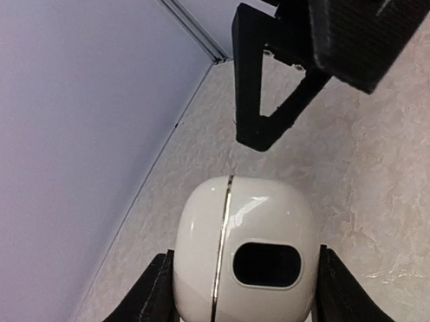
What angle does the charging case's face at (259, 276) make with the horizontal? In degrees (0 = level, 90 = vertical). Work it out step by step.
Normal (right, down, forward): x=-0.05, y=-0.19, z=-0.98
Up: x=-0.64, y=-0.53, z=-0.56
Result: 47°

